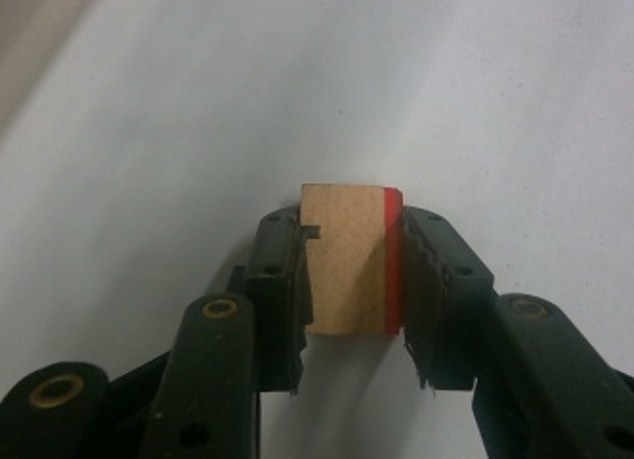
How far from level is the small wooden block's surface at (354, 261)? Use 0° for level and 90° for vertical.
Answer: 2 degrees
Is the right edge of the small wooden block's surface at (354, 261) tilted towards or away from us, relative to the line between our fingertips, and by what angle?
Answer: towards by 1 degree
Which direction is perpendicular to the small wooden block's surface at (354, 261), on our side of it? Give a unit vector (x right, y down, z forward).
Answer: x=0.00, y=-0.16, z=-0.99
